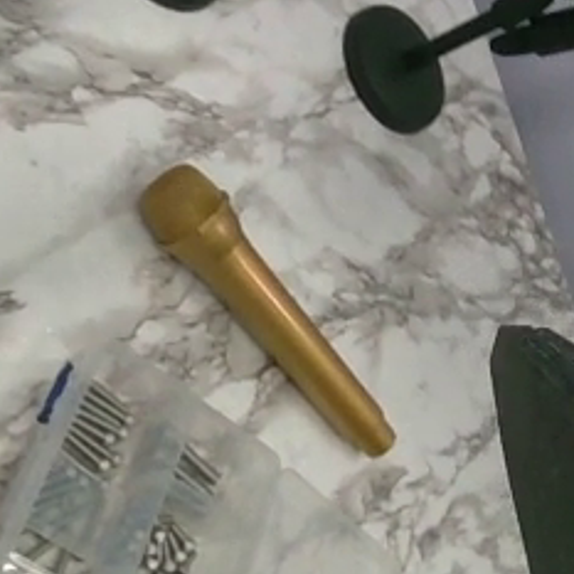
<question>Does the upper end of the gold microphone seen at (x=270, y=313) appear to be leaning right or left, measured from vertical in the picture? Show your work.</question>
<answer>Ends: upper (x=158, y=178); lower (x=386, y=451)
Result: Left.</answer>
